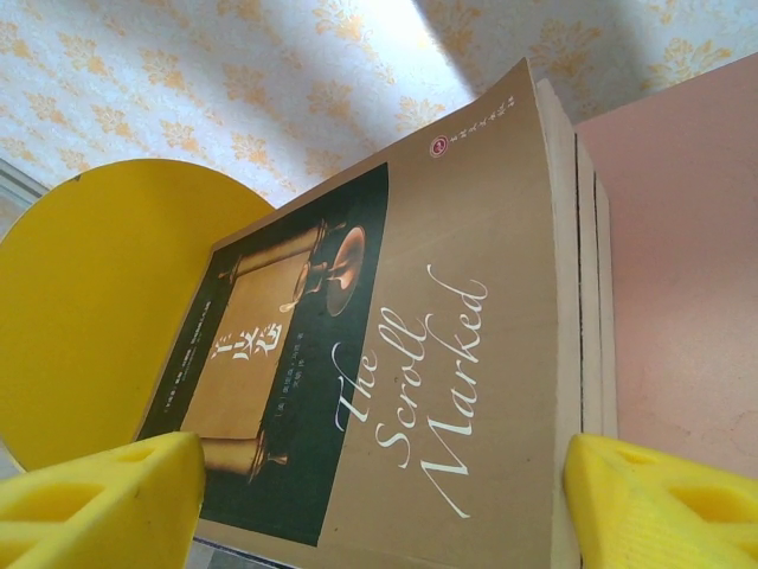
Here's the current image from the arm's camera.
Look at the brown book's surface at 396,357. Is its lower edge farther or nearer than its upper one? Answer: Nearer.
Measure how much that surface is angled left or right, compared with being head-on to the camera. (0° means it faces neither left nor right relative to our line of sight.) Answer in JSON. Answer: {"direction": "left", "degrees": 43}
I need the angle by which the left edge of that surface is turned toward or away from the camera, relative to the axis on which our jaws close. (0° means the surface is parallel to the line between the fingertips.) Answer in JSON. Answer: {"direction": "away", "degrees": 42}
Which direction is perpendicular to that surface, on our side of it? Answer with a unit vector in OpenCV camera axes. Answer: x=-0.67, y=-0.41, z=-0.61
